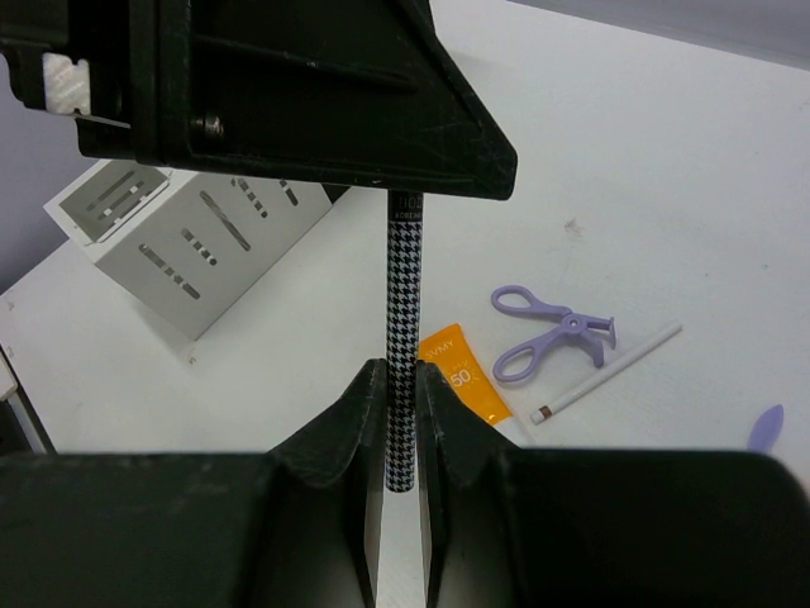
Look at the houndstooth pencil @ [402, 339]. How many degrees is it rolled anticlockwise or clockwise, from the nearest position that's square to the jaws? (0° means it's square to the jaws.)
clockwise by 3 deg
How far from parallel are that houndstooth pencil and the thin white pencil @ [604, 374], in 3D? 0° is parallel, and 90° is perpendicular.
57 deg
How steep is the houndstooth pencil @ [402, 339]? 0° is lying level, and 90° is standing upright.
36 deg
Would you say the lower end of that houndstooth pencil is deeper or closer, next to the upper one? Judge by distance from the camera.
deeper
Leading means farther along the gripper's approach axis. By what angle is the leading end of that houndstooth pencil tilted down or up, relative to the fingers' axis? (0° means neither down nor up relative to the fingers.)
up by 47 deg
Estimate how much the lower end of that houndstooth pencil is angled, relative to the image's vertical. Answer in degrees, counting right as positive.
-2
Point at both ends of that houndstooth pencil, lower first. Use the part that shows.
[397, 491] and [407, 192]
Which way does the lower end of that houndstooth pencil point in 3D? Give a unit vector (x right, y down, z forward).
(-0.03, 0.99, 0.11)
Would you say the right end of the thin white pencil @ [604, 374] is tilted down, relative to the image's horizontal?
no
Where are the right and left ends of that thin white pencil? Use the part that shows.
[680, 323] and [533, 421]
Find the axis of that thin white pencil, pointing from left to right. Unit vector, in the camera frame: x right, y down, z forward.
(0.85, -0.53, 0.07)
